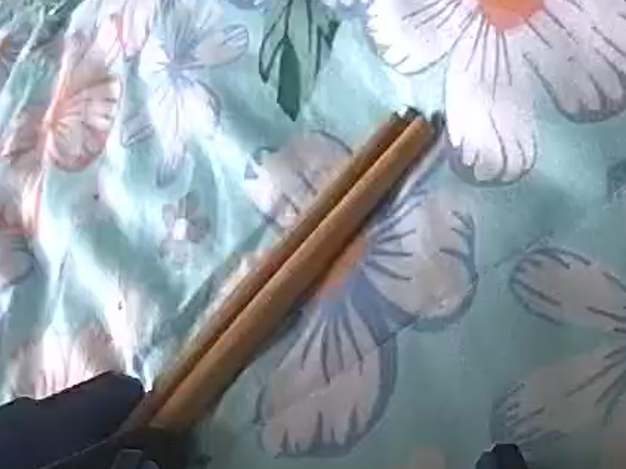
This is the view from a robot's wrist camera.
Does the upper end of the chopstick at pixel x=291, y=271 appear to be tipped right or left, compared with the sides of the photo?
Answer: right
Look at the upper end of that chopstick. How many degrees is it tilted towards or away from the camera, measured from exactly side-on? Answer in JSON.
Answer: {"direction": "towards", "degrees": 20}
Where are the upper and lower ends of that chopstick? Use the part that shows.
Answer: x=426, y=110 and x=157, y=432
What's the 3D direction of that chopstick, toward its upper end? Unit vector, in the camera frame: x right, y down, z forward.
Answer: (0.61, -0.74, -0.29)
